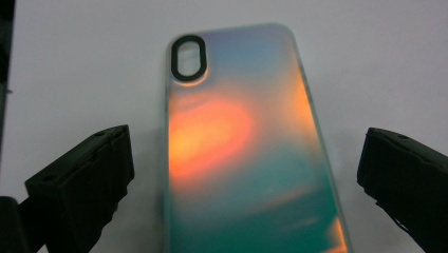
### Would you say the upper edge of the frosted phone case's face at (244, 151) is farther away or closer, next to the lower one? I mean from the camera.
farther away

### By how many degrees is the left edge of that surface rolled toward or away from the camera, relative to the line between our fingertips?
away from the camera by 3 deg

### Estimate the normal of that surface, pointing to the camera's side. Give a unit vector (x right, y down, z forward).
[-0.06, -0.36, -0.93]

